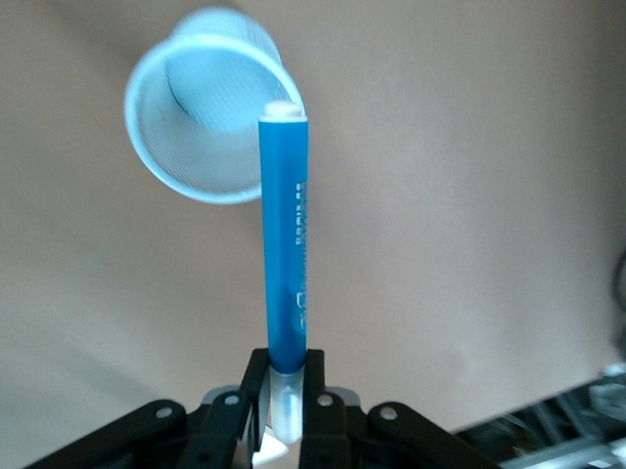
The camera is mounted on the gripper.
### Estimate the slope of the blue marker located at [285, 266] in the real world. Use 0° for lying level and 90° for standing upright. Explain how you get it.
Ends: upper [283, 101]; lower [288, 443]
Axis, lower to upper (right, down, forward): [0.01, -0.94, -0.35]
Up: [0.16, 0.62, -0.77]
Result: 18 degrees

